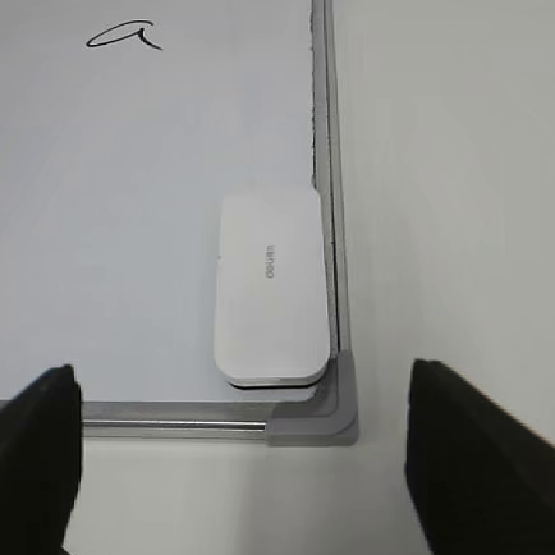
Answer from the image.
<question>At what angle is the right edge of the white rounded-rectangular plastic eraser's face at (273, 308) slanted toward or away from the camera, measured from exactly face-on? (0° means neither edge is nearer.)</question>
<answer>Toward the camera by 8°</answer>
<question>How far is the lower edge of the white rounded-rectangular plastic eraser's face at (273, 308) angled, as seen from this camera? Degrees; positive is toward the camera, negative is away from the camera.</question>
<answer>30</answer>
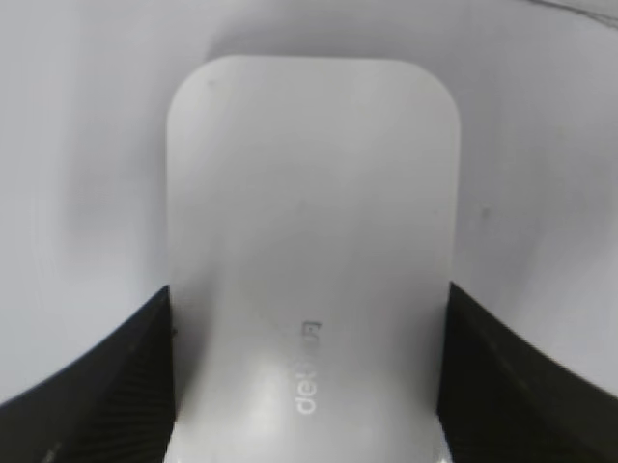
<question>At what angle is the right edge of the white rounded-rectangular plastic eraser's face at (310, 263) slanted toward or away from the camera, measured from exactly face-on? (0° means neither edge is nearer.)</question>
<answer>Toward the camera by 1°</answer>
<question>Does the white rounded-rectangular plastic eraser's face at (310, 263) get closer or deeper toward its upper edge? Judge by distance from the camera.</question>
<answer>Closer</answer>
